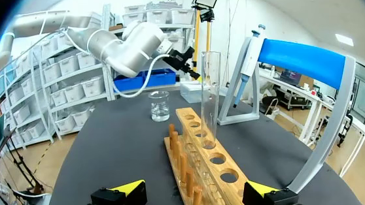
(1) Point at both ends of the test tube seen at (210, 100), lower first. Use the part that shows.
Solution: (207, 148) and (211, 51)
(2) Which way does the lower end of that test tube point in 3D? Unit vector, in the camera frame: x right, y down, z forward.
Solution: [0.05, 0.94, 0.35]
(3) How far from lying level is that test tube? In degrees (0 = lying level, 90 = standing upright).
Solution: 88°
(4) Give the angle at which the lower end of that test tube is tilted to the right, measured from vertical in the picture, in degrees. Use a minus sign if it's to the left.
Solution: -2
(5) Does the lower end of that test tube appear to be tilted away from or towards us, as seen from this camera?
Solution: Away
